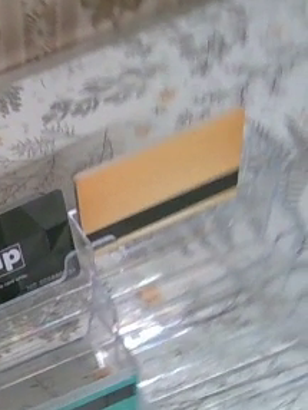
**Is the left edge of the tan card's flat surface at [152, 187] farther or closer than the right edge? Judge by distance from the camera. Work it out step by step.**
Normal (right, down, forward): x=0.57, y=0.49, z=-0.66
Result: closer

